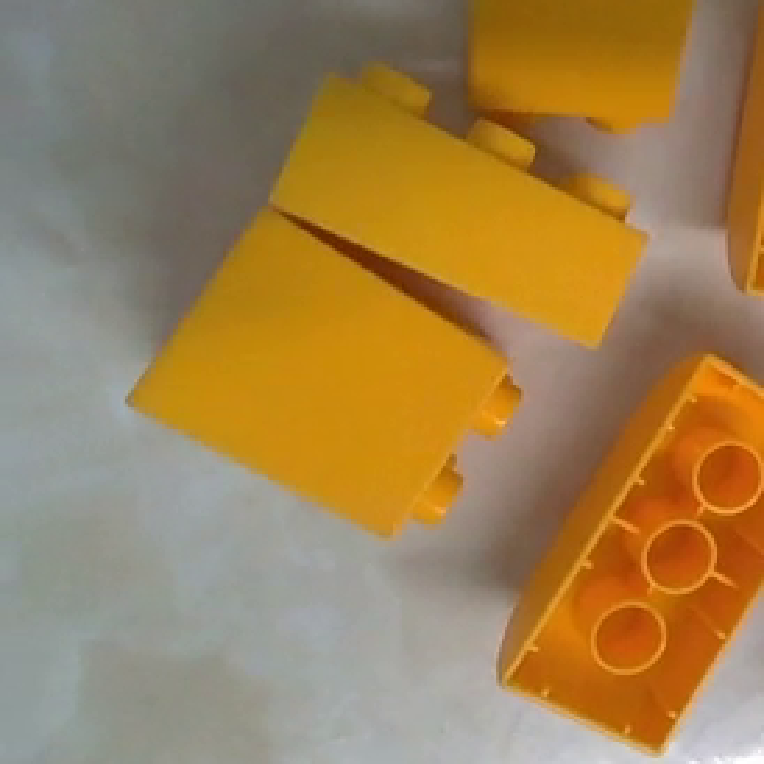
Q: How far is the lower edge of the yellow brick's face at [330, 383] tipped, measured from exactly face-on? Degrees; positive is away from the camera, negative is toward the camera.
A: 7
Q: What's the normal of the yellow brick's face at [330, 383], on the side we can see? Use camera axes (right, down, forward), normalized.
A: [-0.01, 0.12, -0.99]
